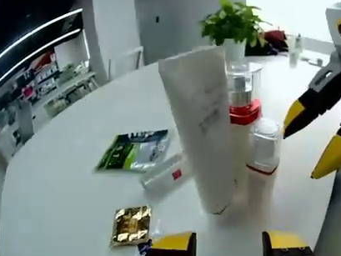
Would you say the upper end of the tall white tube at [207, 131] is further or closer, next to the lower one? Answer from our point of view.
Closer.
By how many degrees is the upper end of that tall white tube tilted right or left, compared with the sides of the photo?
Left by 11°.
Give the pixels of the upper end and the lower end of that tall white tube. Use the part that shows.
[192, 49] and [223, 213]
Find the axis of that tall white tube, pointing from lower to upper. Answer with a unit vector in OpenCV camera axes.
[-0.27, -0.86, -0.43]
